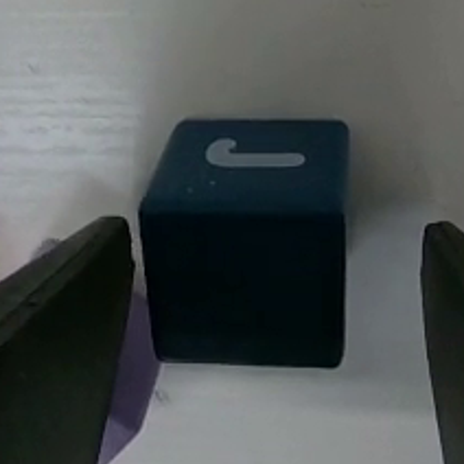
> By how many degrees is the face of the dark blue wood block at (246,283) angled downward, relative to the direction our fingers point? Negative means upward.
-25
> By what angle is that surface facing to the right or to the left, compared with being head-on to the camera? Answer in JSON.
{"direction": "left", "degrees": 8}
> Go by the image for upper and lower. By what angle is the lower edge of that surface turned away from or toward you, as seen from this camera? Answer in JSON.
{"direction": "away", "degrees": 36}
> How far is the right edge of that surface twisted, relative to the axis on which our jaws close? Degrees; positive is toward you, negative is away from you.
3
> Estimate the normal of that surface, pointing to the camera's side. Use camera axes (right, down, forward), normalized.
[-0.13, 0.53, -0.84]
